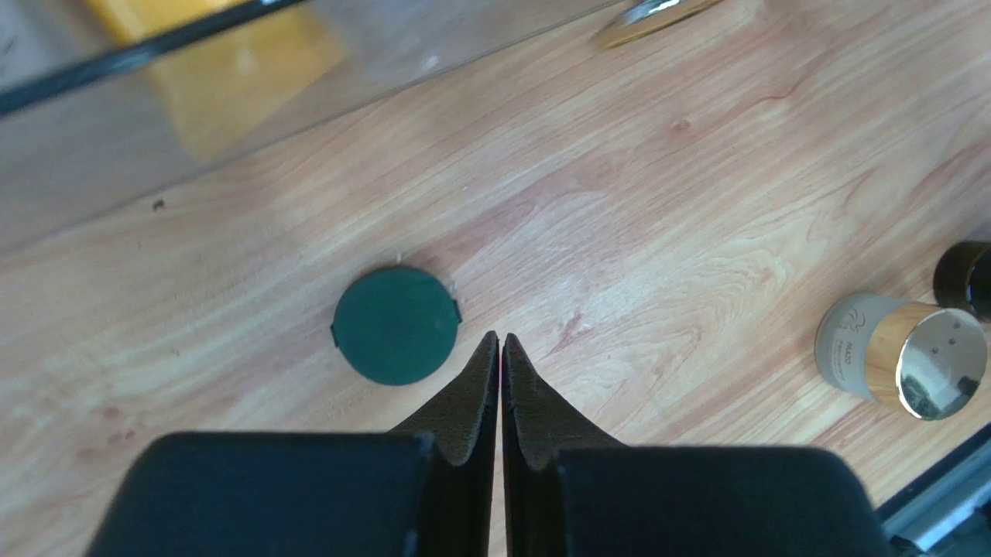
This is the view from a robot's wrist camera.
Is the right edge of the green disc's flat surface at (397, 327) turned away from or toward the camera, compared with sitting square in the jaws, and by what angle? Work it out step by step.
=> Normal (right, down, forward): x=0.20, y=0.11, z=-0.97
Line between the fingertips: x=1.00, y=0.01, z=-0.02
Result: 12° away
